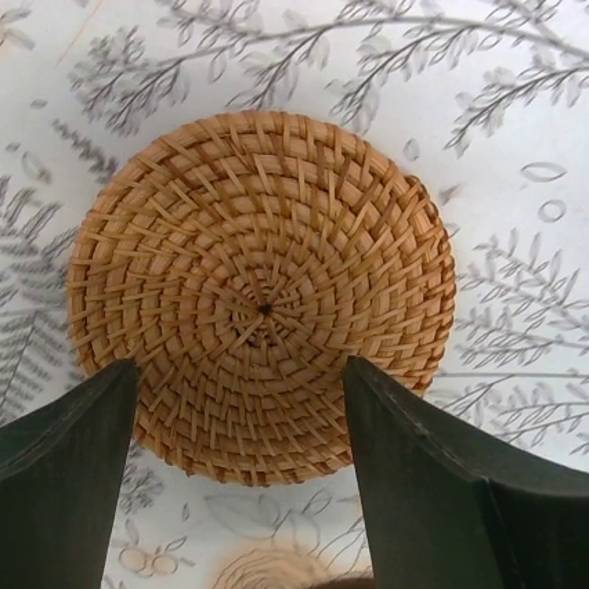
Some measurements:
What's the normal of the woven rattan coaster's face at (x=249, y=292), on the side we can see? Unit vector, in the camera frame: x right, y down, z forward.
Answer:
[0.07, 0.27, -0.96]
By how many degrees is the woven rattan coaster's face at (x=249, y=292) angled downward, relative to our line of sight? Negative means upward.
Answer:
15
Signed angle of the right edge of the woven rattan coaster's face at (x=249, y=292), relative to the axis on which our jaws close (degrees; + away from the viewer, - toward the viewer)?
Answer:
0
